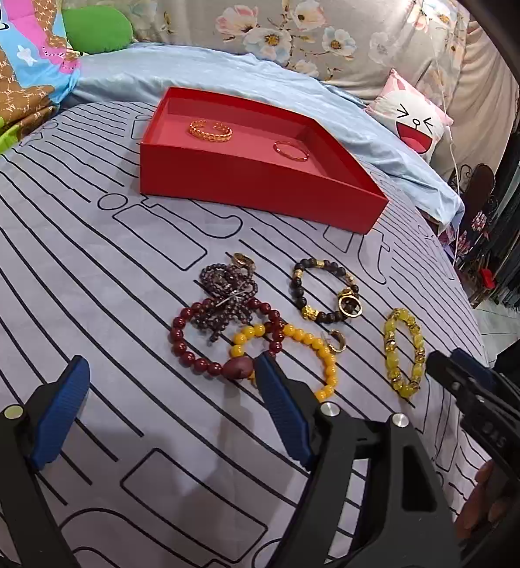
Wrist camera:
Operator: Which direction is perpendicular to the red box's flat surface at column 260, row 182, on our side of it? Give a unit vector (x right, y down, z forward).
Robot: [0.11, 0.83, -0.55]
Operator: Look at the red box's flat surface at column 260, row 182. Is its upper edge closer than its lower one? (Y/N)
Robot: Y
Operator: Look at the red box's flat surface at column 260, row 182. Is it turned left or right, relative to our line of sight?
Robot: Right
